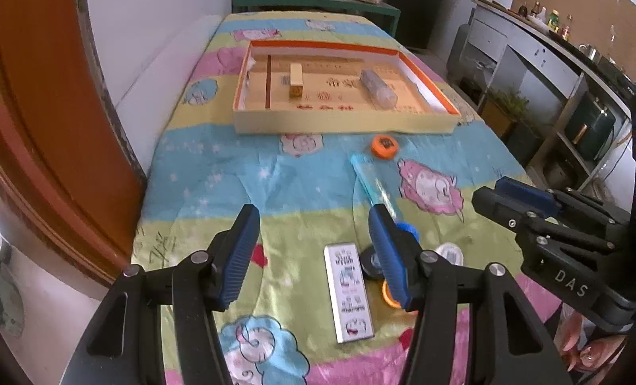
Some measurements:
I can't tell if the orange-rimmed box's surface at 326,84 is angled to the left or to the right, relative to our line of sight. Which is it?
Right.

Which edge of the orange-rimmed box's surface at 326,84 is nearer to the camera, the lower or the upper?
Lower.

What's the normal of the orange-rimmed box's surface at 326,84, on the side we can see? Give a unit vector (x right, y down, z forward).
x=0.12, y=-0.57, z=-0.81

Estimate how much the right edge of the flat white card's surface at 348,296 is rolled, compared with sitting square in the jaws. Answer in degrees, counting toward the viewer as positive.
-4

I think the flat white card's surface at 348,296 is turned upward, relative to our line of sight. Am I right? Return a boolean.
True

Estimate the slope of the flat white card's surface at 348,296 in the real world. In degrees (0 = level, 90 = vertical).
1 deg.

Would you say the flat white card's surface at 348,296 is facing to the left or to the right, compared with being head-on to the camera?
Right.

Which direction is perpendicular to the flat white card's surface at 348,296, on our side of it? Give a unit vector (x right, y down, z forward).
x=0.10, y=-0.58, z=-0.81

